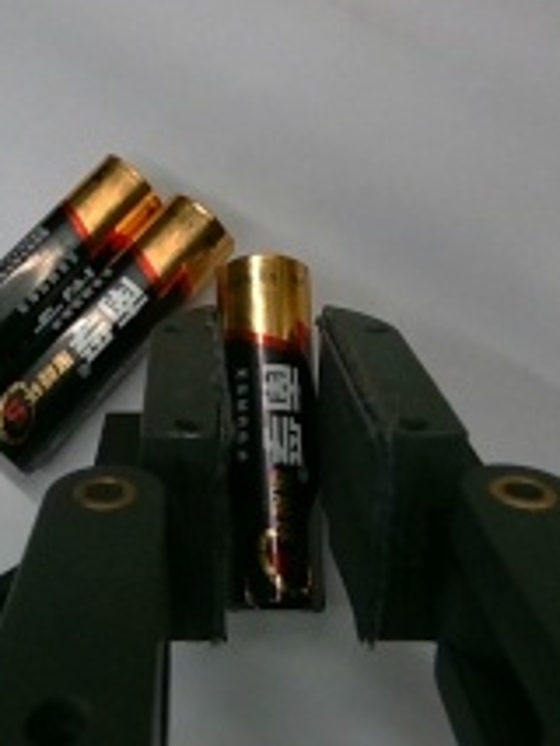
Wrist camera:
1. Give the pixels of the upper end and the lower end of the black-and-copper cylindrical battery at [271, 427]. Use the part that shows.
[267, 256] and [275, 607]
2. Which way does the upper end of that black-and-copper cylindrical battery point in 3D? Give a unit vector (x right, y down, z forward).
(-0.02, -0.95, 0.30)
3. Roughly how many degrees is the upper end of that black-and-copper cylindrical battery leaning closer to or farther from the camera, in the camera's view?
14° farther
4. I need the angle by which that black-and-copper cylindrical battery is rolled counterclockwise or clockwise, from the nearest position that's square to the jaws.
0°
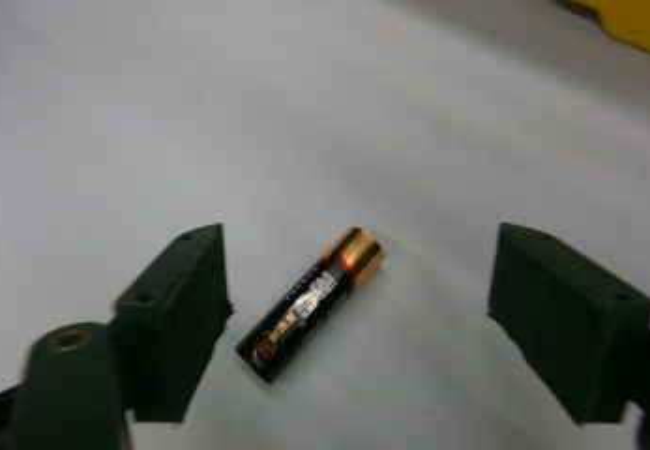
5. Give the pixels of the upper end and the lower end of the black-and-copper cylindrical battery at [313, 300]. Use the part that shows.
[372, 237] and [250, 366]
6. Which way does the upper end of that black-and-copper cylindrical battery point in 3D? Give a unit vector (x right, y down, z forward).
(0.68, -0.68, 0.30)
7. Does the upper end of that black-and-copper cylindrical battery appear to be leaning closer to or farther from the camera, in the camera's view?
Farther
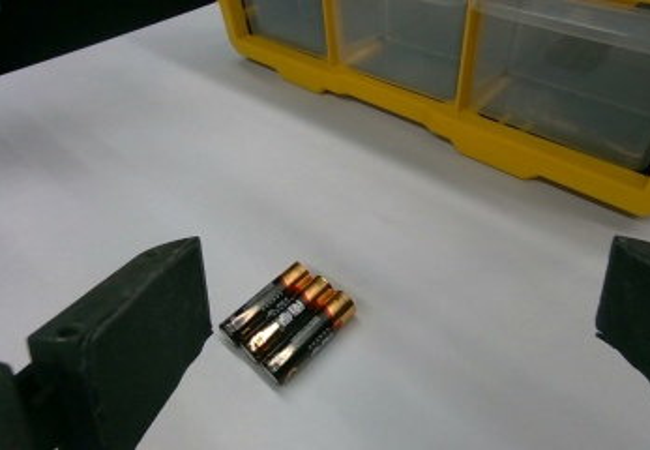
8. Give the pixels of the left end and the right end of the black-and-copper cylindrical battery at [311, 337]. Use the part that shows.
[270, 376] and [351, 301]
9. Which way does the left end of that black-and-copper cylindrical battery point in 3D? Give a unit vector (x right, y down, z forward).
(-0.72, 0.56, -0.42)
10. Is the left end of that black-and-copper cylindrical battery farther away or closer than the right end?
Closer
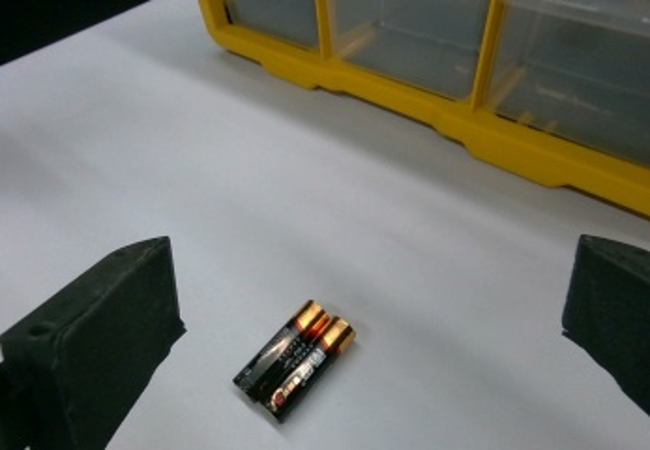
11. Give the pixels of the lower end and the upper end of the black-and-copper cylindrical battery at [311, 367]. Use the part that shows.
[272, 413] and [348, 324]
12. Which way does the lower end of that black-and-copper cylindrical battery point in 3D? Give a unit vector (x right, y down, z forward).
(-0.65, 0.64, -0.41)
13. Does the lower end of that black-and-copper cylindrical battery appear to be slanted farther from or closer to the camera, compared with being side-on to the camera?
Closer
